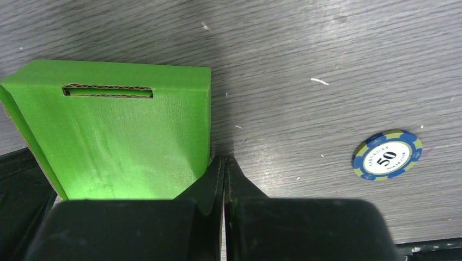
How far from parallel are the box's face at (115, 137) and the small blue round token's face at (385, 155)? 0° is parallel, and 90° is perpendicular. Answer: 3 degrees
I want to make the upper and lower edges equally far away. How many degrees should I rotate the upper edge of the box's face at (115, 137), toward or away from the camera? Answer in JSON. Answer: {"turn": "away", "degrees": 39}
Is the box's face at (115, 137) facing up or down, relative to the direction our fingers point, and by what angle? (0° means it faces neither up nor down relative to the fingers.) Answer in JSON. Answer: {"direction": "up", "degrees": 14}
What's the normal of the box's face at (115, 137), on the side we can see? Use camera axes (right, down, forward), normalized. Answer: x=0.05, y=0.57, z=-0.82
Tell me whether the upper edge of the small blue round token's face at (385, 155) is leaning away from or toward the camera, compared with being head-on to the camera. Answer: Toward
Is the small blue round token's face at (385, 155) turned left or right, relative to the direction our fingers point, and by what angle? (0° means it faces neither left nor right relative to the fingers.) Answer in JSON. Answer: {"direction": "left", "degrees": 1}
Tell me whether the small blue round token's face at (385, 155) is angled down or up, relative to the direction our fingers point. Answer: Up
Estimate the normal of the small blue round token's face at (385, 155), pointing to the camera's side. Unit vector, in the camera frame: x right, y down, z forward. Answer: x=0.00, y=0.58, z=-0.81
